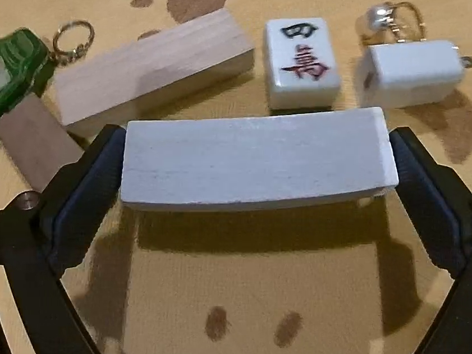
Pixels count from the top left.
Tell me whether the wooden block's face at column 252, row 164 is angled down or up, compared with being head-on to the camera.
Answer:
up
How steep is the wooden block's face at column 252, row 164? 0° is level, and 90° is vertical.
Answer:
2 degrees
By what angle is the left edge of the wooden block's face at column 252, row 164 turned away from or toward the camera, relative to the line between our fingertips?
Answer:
away from the camera by 1 degree
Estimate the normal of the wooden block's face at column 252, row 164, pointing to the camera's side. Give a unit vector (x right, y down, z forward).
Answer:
x=-0.06, y=-0.30, z=-0.95
